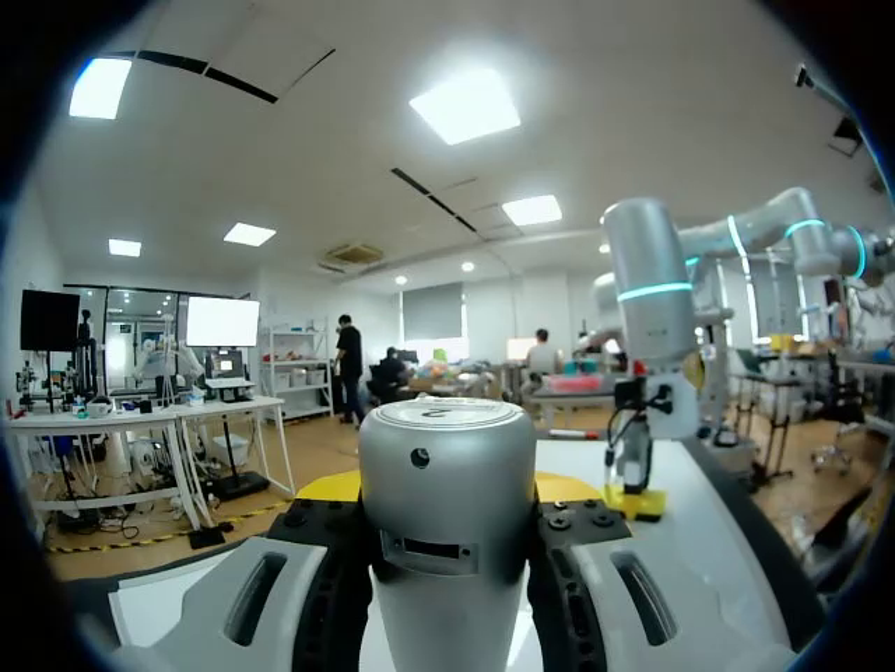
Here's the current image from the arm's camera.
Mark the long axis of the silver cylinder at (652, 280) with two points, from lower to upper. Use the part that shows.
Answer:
(662, 364) and (631, 199)
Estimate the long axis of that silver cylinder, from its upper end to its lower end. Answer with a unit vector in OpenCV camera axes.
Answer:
(0.12, 0.99, -0.03)
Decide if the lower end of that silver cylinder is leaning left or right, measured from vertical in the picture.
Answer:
right
